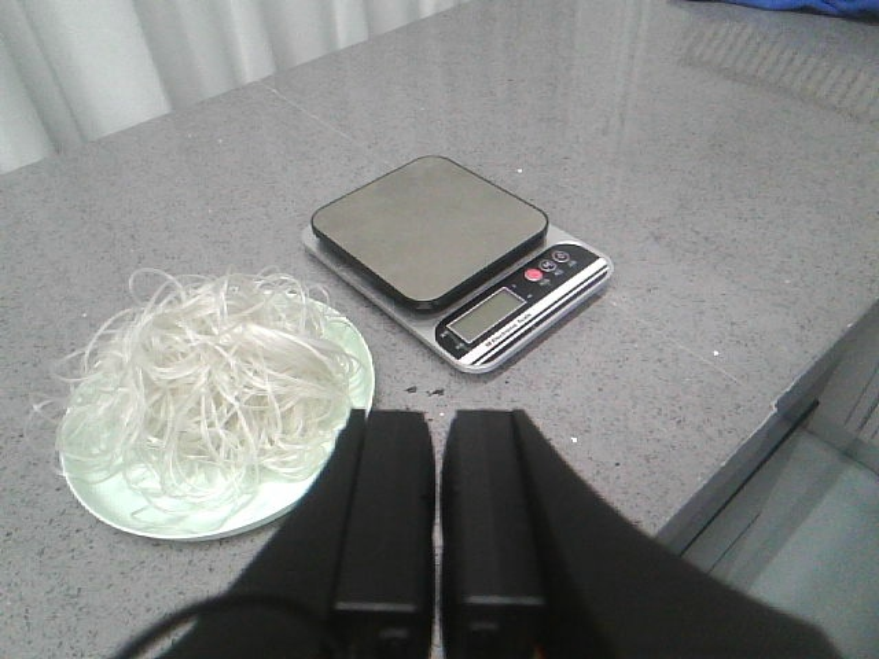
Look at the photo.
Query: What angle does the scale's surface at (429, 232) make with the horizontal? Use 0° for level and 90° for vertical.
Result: 1°
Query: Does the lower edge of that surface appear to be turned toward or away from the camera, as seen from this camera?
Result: Toward
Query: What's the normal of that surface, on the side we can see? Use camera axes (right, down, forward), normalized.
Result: [-0.03, -0.70, -0.72]
